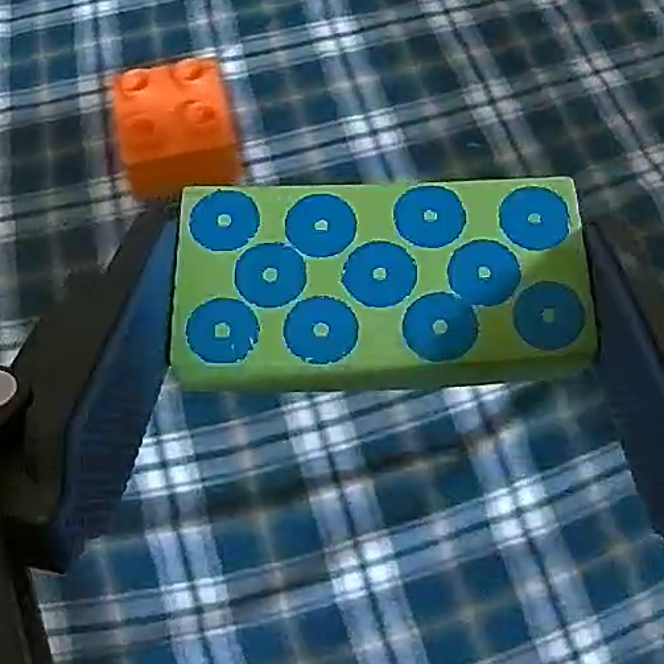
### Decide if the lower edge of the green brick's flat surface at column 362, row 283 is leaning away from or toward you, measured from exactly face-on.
toward

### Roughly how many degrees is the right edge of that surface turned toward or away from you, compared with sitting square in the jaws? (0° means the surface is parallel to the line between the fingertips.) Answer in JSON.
{"direction": "none", "degrees": 0}

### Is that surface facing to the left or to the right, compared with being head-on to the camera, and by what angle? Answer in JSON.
{"direction": "none", "degrees": 0}

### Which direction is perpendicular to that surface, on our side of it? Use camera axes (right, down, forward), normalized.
(-0.03, -0.26, -0.96)

